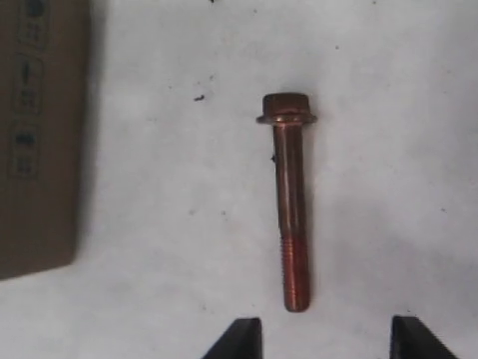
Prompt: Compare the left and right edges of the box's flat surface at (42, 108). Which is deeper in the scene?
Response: right

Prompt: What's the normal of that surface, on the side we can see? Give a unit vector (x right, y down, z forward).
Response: [0.91, 0.02, -0.41]

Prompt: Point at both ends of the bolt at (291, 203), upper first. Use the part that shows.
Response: (285, 93) and (298, 311)

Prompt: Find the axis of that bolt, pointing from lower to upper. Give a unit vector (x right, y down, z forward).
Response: [-0.07, -1.00, -0.04]

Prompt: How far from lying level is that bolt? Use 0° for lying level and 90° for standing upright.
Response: 4 degrees

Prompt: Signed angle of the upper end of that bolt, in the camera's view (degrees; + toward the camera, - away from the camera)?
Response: 6

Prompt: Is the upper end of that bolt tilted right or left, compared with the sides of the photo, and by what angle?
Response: 3 degrees left

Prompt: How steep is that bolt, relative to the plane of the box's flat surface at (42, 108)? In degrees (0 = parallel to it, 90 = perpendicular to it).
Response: 4 degrees

